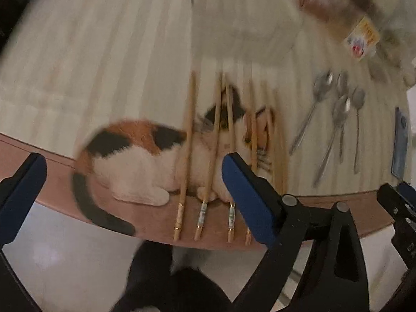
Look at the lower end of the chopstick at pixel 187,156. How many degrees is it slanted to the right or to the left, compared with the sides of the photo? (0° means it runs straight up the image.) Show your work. Ends: lower 175,240; upper 192,71
Result: 6° to the left
